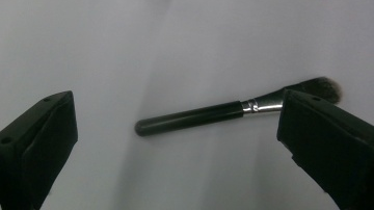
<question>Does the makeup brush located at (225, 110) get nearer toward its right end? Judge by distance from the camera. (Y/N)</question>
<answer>N</answer>
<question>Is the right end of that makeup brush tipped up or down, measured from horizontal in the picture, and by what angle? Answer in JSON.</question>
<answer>{"direction": "up", "degrees": 14}</answer>
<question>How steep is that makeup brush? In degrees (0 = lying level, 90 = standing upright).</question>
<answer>4°</answer>
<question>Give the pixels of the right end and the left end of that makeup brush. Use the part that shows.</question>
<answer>(337, 82) and (135, 133)</answer>
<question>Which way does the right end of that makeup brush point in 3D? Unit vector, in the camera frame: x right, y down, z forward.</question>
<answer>(0.96, -0.24, 0.15)</answer>
